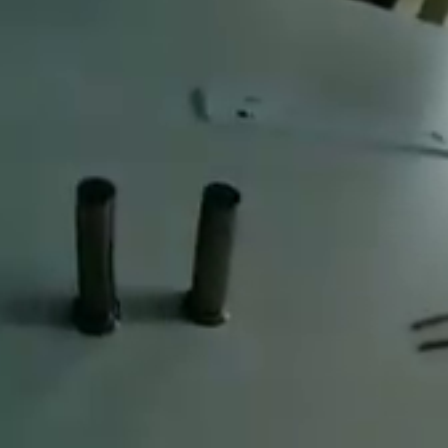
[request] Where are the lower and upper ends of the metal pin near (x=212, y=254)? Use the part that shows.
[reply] (x=206, y=325) and (x=223, y=184)
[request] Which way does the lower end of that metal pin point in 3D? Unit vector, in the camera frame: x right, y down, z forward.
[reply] x=-0.15, y=0.83, z=0.53
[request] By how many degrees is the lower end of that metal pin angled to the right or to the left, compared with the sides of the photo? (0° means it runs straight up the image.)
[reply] to the left by 7 deg
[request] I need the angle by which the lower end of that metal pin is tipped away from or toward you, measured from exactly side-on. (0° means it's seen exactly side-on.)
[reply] away from me by 36 deg
